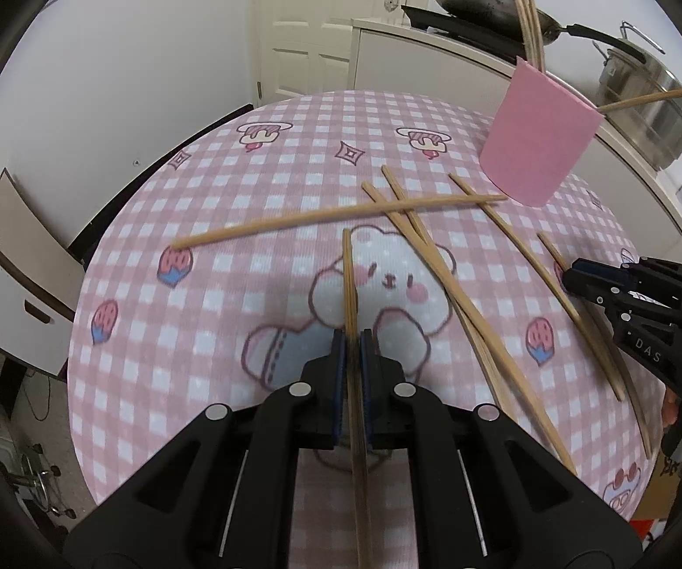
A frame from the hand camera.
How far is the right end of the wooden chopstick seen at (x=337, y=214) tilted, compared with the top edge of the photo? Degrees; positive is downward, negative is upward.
-8
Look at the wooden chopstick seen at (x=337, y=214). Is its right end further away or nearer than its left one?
further away
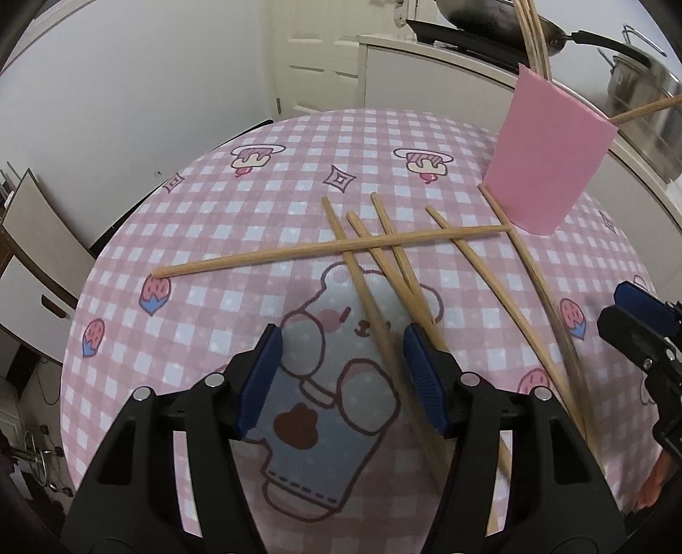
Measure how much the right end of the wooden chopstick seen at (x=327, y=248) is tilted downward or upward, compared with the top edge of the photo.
7° upward
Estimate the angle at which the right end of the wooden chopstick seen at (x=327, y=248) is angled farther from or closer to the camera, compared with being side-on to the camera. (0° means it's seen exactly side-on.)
2° farther from the camera
